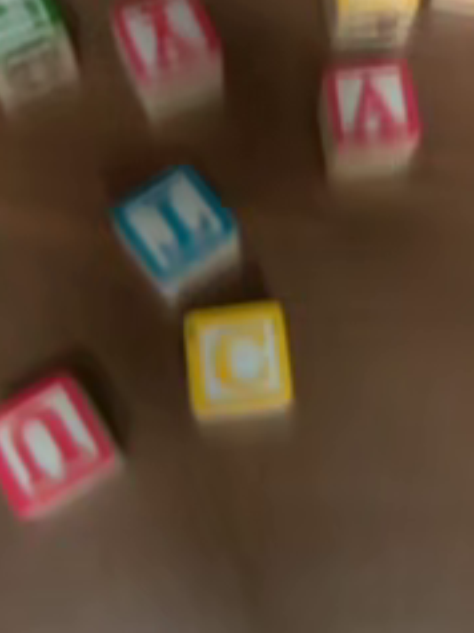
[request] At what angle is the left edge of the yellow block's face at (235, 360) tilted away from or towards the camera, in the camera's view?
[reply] 0 deg
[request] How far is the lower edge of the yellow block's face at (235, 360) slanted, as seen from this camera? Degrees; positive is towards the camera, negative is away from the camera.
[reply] 7
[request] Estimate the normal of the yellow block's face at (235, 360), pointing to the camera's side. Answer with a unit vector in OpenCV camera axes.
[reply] (-0.01, -0.17, -0.99)
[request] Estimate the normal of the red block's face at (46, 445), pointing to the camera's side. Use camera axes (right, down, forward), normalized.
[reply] (0.01, -0.19, -0.98)
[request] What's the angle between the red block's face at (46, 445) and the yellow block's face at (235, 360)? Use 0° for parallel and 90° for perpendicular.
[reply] 1 deg
